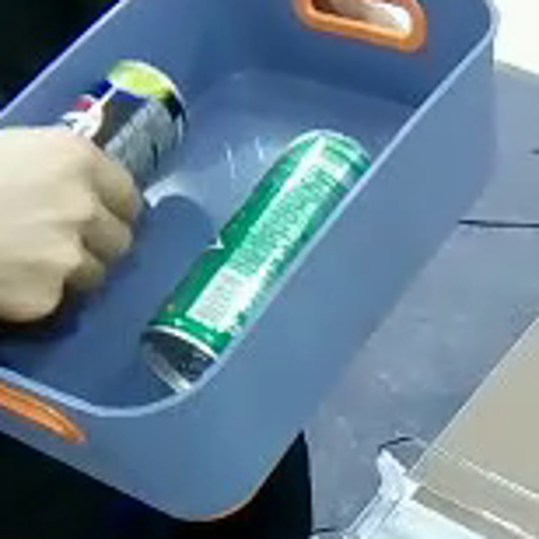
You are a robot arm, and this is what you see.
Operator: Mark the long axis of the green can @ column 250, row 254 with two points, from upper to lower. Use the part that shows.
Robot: column 347, row 134 and column 157, row 376
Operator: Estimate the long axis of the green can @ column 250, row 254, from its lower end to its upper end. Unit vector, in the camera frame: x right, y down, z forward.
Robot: [0.53, -0.69, 0.49]
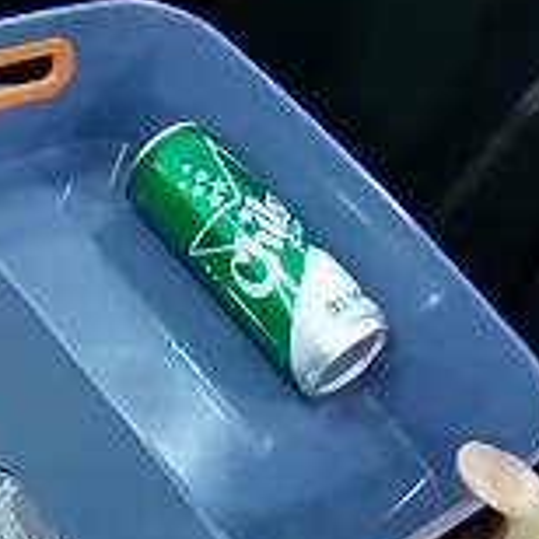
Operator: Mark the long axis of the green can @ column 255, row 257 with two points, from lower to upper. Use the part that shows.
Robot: column 361, row 374 and column 145, row 144
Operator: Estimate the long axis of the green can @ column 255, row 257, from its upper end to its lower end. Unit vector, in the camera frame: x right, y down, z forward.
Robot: [0.64, 0.69, -0.34]
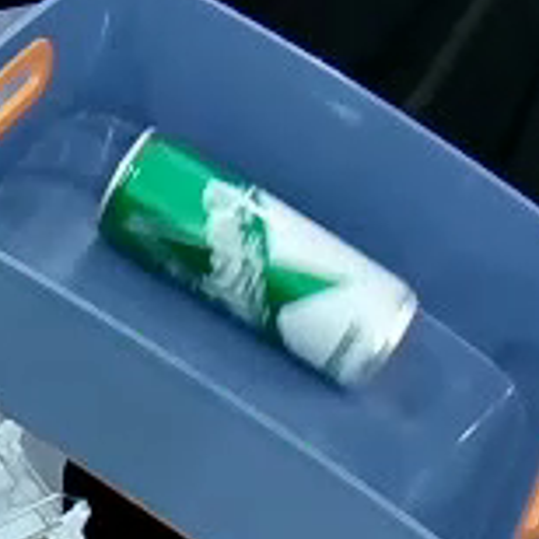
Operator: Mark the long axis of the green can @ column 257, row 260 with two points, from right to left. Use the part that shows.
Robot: column 394, row 352 and column 117, row 173
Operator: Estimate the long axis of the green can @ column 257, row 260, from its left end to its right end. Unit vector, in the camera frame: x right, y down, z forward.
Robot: [0.84, 0.53, -0.07]
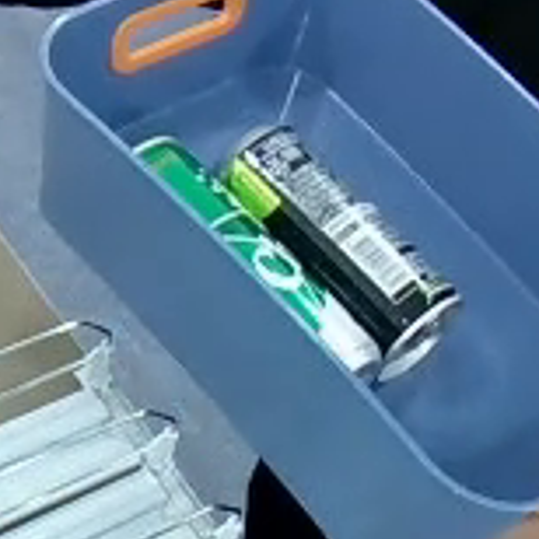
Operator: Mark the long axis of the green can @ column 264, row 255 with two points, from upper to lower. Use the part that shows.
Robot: column 147, row 139 and column 378, row 374
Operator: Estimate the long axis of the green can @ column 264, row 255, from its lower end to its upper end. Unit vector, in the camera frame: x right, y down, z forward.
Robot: [-0.67, -0.69, 0.27]
